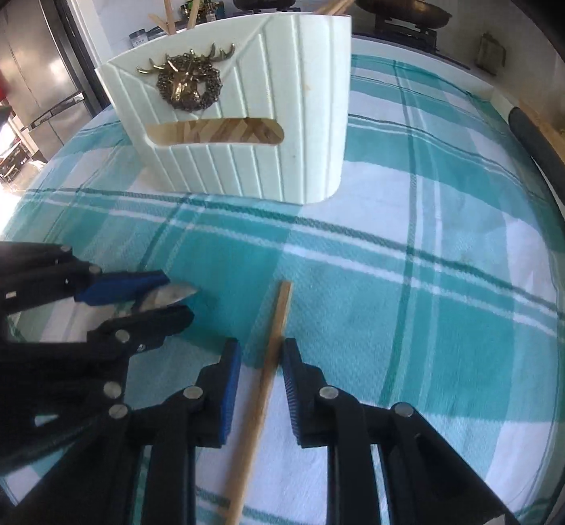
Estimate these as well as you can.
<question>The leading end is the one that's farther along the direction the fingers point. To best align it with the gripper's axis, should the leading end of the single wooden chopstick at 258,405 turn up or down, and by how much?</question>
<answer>turn it down by 51 degrees</answer>
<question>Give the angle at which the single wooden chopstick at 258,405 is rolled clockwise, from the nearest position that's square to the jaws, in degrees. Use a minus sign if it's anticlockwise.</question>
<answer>18</answer>
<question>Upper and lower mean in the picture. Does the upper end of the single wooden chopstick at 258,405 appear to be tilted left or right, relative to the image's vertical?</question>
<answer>right</answer>
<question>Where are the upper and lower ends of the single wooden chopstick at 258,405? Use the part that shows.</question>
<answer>288,280 and 224,524</answer>
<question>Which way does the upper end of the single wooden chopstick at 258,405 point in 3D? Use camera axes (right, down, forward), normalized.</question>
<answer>(0.20, -0.86, 0.47)</answer>
